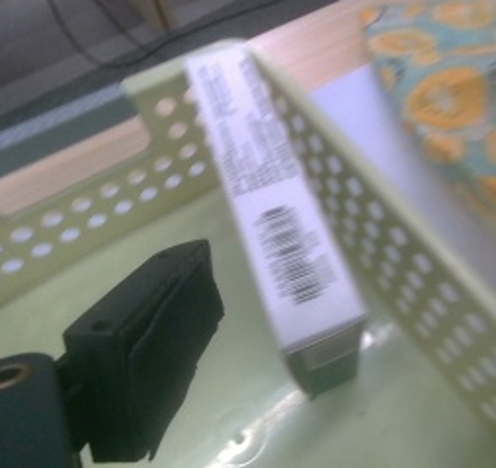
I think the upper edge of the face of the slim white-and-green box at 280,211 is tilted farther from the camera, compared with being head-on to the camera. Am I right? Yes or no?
Yes.
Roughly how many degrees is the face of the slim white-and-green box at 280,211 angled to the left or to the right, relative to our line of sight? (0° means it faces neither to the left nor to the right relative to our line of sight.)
Left by 9 deg.
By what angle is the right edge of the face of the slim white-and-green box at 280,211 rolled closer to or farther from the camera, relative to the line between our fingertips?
Closer by 1 deg.
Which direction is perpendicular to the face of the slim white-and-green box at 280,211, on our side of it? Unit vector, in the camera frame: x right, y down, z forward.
(-0.20, -0.48, -0.85)
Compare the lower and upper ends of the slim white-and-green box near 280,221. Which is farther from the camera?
Upper.
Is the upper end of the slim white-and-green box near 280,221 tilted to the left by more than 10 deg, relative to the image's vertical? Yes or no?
Yes.
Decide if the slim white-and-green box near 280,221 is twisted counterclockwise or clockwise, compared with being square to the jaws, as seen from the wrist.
CCW.
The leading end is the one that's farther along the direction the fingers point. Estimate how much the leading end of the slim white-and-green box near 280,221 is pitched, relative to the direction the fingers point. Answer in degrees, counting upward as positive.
44
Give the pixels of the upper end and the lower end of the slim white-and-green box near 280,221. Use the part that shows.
216,50 and 341,383
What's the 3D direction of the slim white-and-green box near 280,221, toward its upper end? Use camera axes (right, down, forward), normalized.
(-0.26, -0.82, 0.51)
